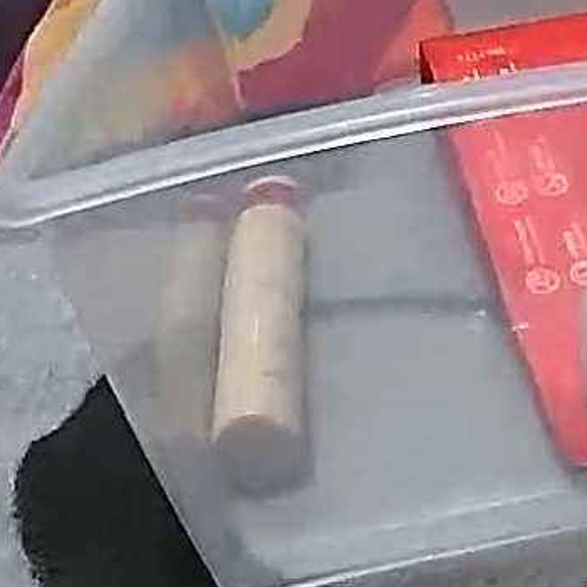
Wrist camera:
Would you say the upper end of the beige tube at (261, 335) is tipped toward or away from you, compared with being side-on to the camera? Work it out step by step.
Ends: upper (272, 178); lower (256, 492)
Axis, lower to upper (right, down, forward): (0.06, -0.80, -0.60)
Result: Toward
